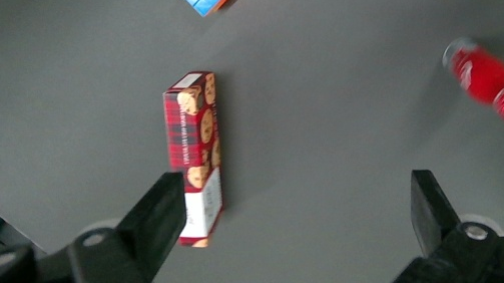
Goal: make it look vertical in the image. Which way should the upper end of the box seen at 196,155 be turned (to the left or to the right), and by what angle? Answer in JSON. {"turn": "right", "degrees": 8}
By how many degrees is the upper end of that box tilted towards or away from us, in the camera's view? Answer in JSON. {"direction": "towards", "degrees": 31}
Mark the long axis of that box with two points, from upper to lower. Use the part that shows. 185,73 and 209,245
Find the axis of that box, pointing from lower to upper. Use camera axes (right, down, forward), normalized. (-0.09, -0.87, -0.49)
